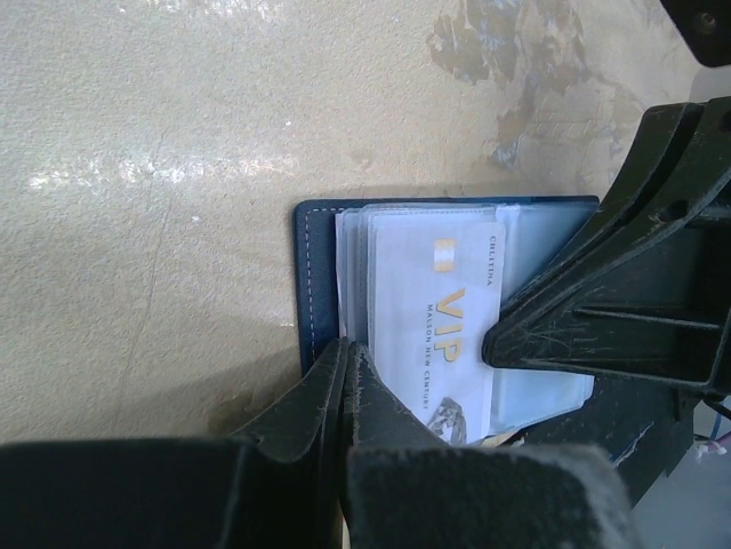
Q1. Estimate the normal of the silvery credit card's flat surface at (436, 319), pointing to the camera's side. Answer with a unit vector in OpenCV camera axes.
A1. (0.47, 0.17, -0.86)

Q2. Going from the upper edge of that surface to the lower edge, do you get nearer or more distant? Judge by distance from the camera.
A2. more distant

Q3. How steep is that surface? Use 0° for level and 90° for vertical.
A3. 11 degrees

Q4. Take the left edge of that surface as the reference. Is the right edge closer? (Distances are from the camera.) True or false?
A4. false

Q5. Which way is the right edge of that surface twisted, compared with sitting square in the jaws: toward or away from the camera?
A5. away

